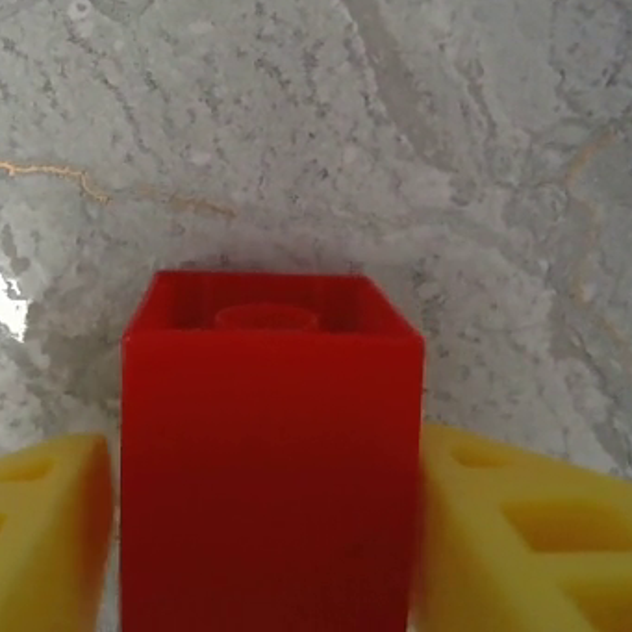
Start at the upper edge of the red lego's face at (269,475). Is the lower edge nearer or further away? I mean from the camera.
further away
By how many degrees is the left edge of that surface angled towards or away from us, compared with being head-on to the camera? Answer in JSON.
{"direction": "towards", "degrees": 5}
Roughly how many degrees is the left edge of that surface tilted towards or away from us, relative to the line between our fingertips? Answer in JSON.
{"direction": "towards", "degrees": 3}
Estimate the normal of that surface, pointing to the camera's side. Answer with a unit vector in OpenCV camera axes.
[0.14, 0.25, -0.96]
